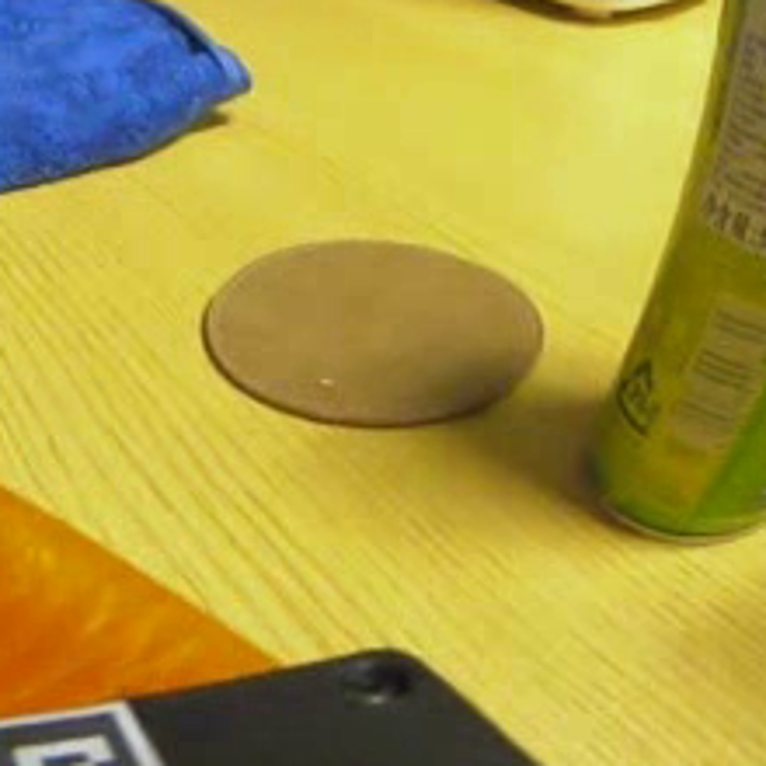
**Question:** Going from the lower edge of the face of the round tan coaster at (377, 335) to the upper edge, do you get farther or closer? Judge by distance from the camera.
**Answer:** farther

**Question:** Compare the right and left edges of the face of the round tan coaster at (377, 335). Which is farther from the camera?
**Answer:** the right edge

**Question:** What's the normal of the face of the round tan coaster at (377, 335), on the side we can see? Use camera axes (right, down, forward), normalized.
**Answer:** x=0.18, y=-0.78, z=-0.60

